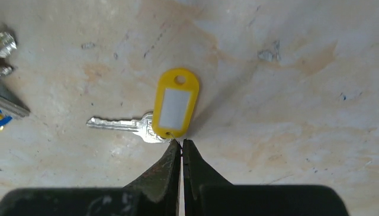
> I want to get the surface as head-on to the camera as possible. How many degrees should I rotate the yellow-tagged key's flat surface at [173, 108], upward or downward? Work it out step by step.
Normal (right, down, forward): [0.00, 0.62, -0.79]
Result: Turn it 38 deg upward
